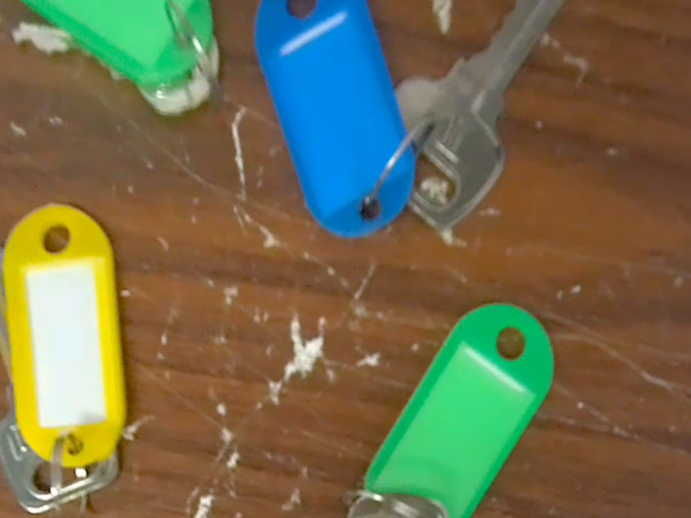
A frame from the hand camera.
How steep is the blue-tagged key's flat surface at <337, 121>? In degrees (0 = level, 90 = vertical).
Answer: 8 degrees
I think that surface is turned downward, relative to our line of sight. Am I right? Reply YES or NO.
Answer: NO
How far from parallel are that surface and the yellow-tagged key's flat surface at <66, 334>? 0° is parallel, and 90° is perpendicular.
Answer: 11 degrees
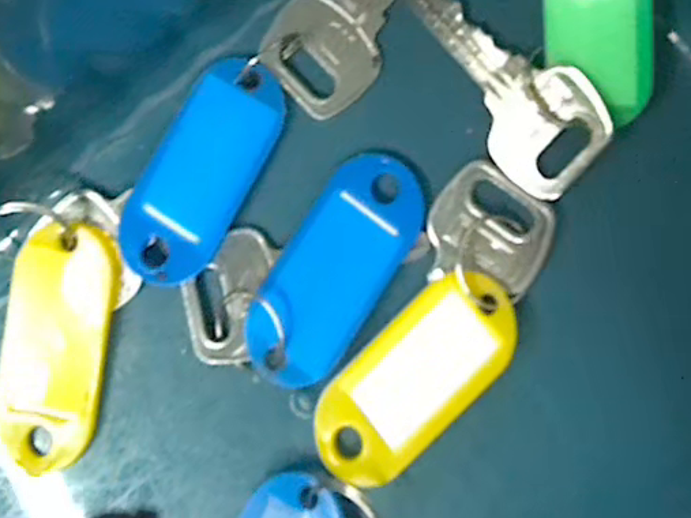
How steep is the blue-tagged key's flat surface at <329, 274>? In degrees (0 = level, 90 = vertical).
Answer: 3 degrees
